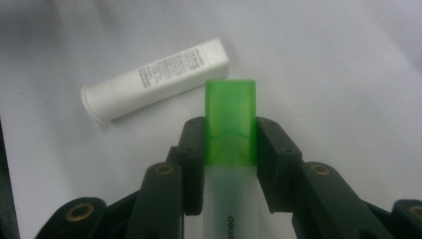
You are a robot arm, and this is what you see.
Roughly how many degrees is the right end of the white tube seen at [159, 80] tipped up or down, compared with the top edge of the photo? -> 22 deg up.
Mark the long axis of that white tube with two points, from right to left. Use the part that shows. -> [226, 53] and [87, 110]
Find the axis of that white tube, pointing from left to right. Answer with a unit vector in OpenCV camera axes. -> x=0.92, y=-0.38, z=0.02
